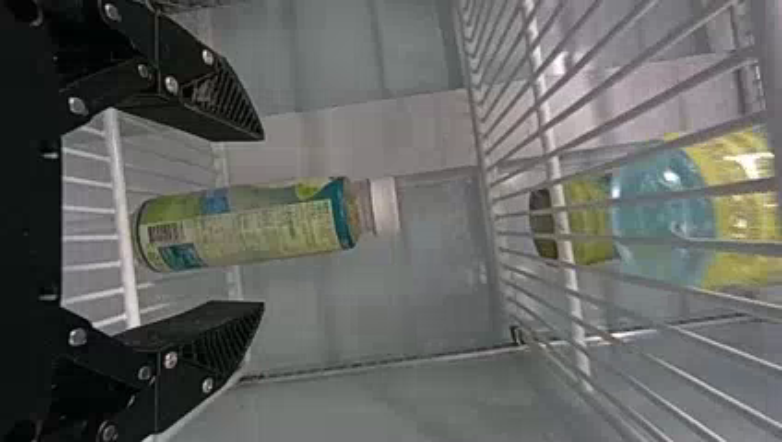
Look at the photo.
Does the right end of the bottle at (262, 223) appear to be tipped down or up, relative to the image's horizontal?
Up
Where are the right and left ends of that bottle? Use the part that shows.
(371, 208) and (134, 242)
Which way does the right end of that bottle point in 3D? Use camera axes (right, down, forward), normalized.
x=0.99, y=-0.14, z=-0.03
